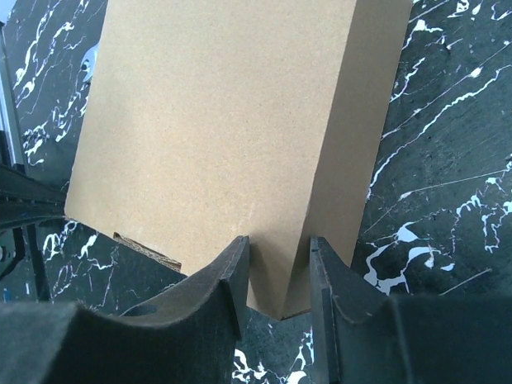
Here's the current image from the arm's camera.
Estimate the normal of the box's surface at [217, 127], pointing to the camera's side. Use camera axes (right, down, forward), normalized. x=-0.59, y=-0.11, z=-0.80
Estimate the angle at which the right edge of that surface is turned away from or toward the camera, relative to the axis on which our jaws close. toward by 30°
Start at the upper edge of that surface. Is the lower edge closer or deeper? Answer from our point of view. closer
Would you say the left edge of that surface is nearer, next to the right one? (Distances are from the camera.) no
